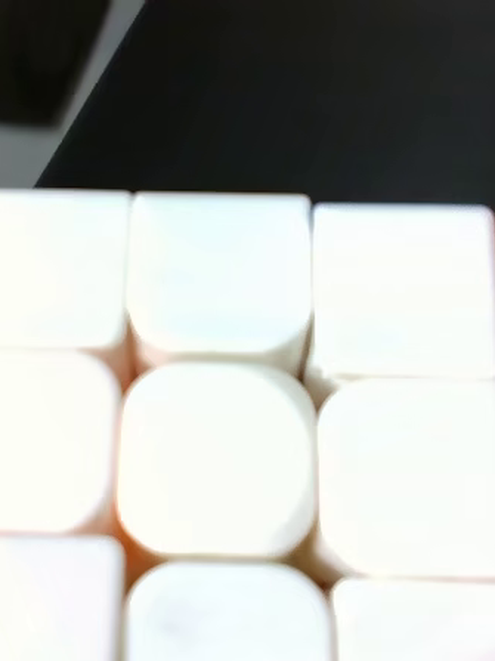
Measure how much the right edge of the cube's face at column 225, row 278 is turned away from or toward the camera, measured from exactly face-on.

Away by 2 degrees.

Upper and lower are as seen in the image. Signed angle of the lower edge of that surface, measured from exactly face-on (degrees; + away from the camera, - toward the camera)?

-32

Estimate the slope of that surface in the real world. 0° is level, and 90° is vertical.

20 degrees.

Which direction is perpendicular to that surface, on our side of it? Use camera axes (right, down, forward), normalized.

[0.05, -0.48, -0.88]

